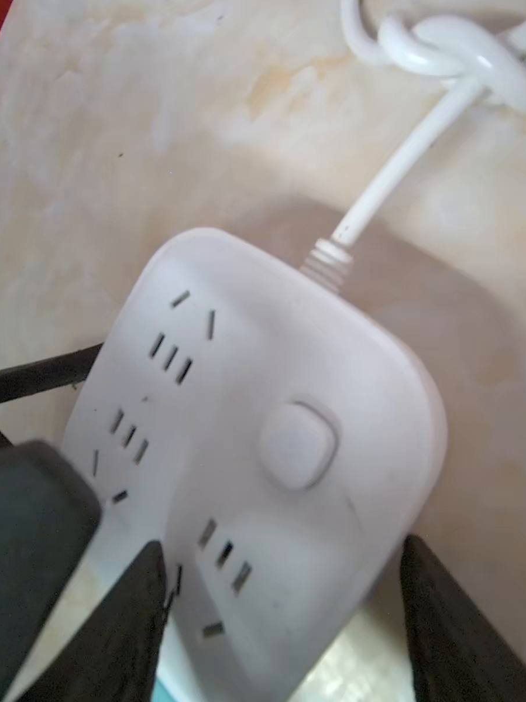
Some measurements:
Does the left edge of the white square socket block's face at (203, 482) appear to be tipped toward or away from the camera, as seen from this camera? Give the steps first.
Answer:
Normal (right, down, forward): x=-0.51, y=-0.14, z=-0.85
Result: away
